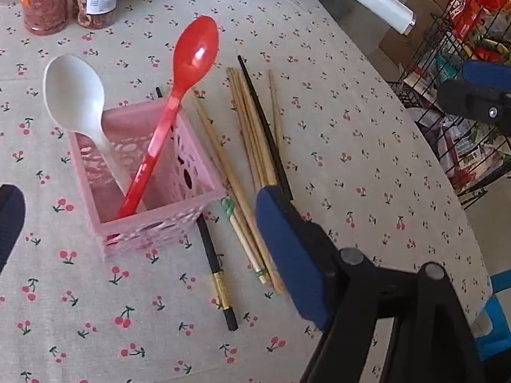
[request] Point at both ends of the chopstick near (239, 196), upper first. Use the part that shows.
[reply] (193, 96) and (281, 296)
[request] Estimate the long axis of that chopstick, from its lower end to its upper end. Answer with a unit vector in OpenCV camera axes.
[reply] x=-0.42, y=-0.87, z=0.25
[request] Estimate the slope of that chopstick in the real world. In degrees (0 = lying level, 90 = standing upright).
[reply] 1 deg
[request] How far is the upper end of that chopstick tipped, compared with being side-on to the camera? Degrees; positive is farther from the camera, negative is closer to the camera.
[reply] 16
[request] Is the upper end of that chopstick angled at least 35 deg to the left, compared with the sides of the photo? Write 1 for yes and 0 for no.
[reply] 0
